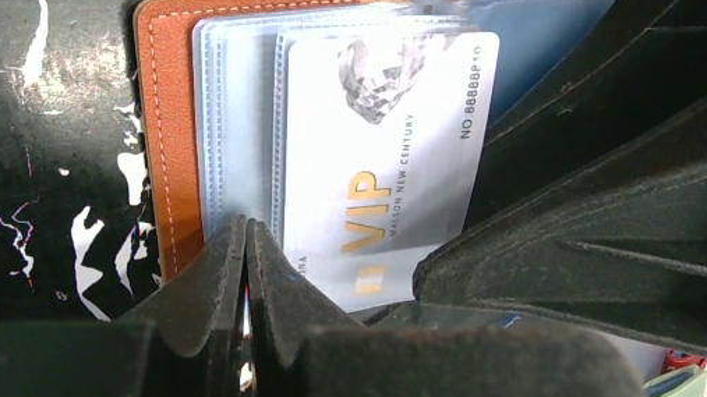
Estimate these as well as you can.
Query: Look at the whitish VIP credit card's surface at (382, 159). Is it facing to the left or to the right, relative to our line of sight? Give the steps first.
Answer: Normal (right, down, forward): [0.31, 0.52, -0.80]
Result: Right
